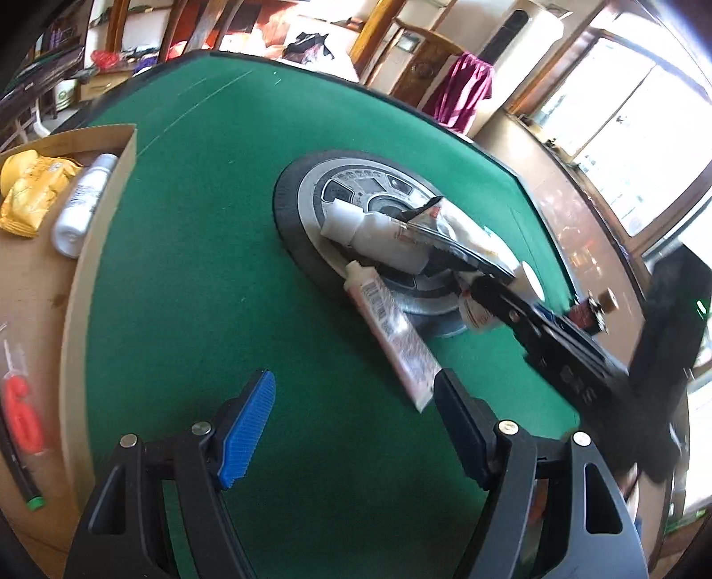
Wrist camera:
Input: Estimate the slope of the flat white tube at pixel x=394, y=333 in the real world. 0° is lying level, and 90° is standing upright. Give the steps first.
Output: Ends: upper x=350, y=262; lower x=436, y=403
Axis, lower to upper (right, down, forward): x=-0.53, y=-0.85, z=0.06
Up: x=0.40, y=-0.49, z=-0.77
Result: 9°
